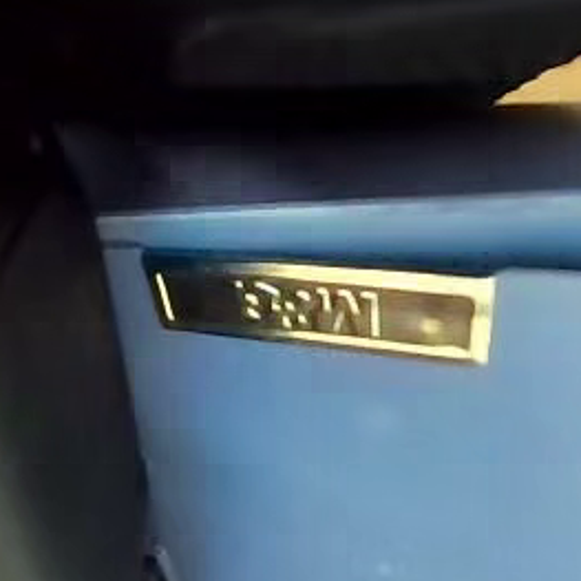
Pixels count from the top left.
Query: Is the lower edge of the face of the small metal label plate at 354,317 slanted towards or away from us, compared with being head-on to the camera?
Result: away
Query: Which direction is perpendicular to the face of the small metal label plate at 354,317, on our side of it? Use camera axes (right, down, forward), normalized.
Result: [-0.17, 0.49, -0.85]
